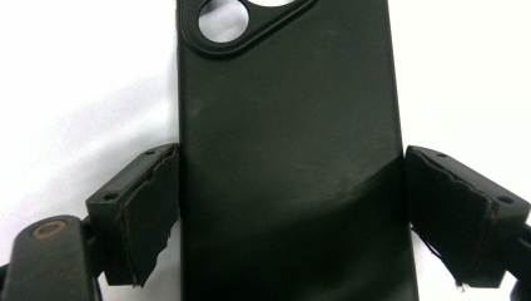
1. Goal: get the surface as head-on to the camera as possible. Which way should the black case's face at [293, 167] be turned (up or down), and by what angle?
turn it 2 degrees down
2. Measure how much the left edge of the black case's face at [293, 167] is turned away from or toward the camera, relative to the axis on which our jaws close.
2 degrees away from the camera
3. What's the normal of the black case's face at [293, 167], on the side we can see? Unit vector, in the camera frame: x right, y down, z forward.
x=-0.04, y=-0.10, z=-0.99
